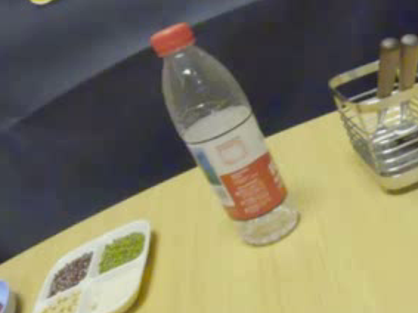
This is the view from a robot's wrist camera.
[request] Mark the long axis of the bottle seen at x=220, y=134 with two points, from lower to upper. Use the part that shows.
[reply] x=276, y=240 and x=165, y=29
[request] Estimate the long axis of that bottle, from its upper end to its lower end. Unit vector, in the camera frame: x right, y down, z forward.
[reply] x=0.43, y=0.87, z=0.25
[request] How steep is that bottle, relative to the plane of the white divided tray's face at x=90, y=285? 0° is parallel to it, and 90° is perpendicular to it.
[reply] 83°
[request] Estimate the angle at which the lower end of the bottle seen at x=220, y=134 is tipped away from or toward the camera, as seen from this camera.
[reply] Away by 13°
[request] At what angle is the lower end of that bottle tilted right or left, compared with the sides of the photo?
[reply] Right by 28°
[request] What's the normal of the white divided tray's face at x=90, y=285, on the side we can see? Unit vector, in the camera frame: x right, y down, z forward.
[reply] x=-0.45, y=-0.81, z=-0.36
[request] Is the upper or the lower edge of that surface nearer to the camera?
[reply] Lower
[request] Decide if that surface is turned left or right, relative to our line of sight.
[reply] Left
